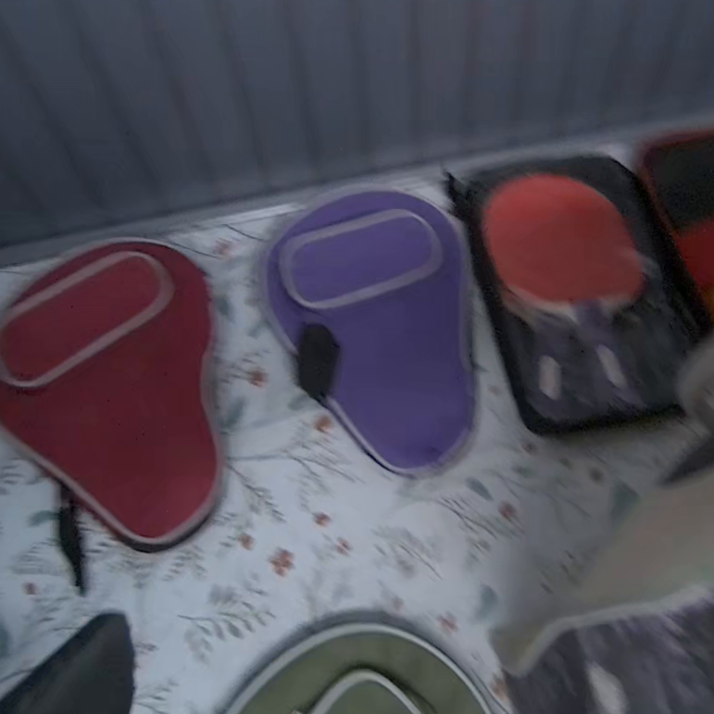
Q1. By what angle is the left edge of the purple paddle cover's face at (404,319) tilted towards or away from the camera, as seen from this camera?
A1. 0 deg

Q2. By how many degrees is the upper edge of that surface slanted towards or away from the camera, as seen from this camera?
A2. away from the camera by 29 deg

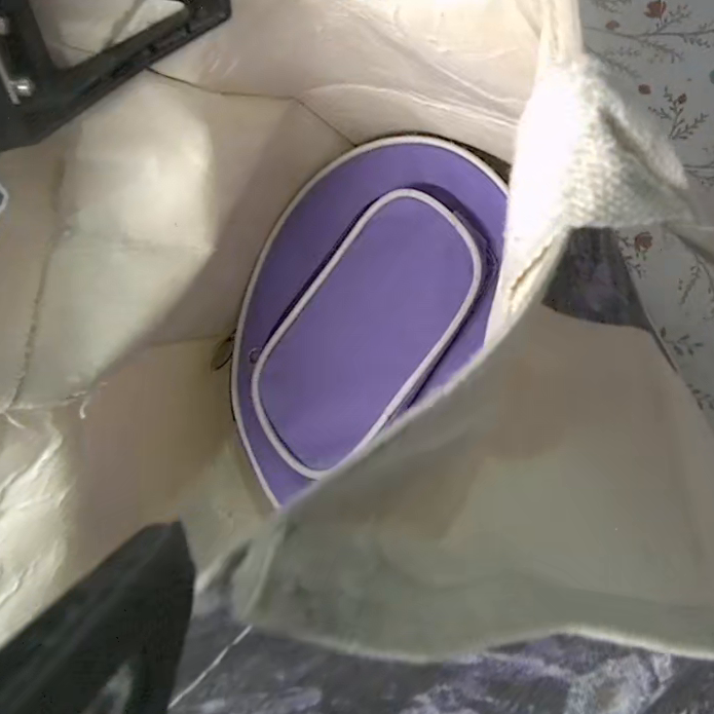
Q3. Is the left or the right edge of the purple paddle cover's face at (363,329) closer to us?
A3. the right edge

